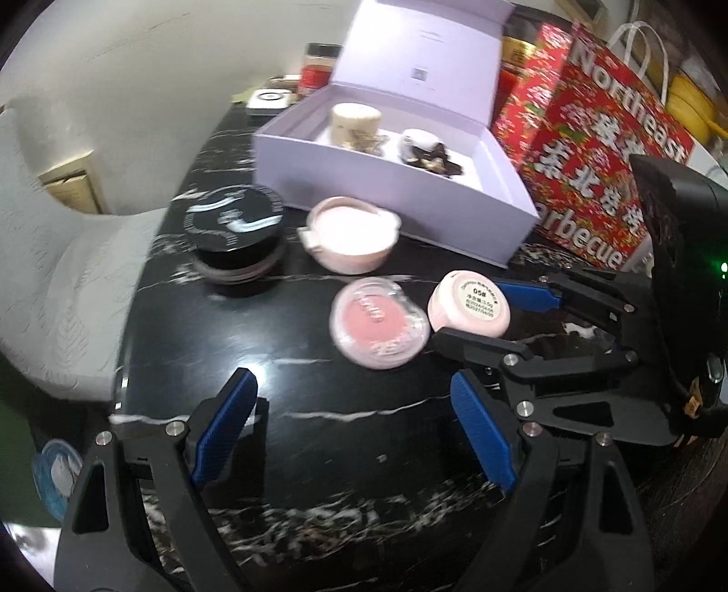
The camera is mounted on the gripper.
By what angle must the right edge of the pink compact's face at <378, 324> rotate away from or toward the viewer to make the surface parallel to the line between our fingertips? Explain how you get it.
Normal (right, down, forward): x=0.23, y=-0.53, z=-0.82
Line between the fingertips: x=1.00, y=0.01, z=0.05
Result: Turn it toward the viewer by 11 degrees.

